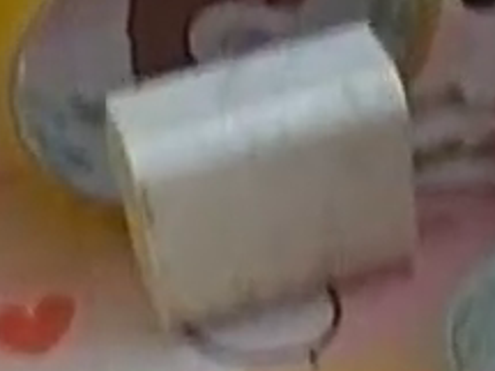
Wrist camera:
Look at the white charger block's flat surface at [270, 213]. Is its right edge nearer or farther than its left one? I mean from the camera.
farther
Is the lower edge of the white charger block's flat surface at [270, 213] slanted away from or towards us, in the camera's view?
away
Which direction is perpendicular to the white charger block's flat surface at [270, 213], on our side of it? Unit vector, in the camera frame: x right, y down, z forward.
x=0.28, y=0.55, z=-0.78
